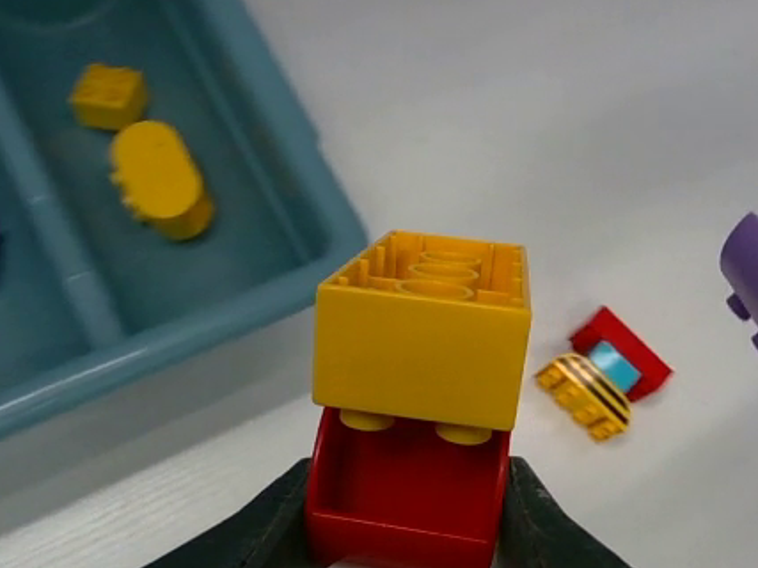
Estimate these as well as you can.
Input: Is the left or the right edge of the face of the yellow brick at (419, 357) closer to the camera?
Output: the right edge
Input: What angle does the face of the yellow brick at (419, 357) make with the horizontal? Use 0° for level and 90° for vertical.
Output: 43 degrees
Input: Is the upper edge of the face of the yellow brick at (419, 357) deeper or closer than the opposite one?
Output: closer
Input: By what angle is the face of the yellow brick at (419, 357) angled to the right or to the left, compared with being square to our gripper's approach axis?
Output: to the left by 9 degrees
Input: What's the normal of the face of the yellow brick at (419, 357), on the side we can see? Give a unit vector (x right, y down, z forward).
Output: x=-0.20, y=0.20, z=-0.96
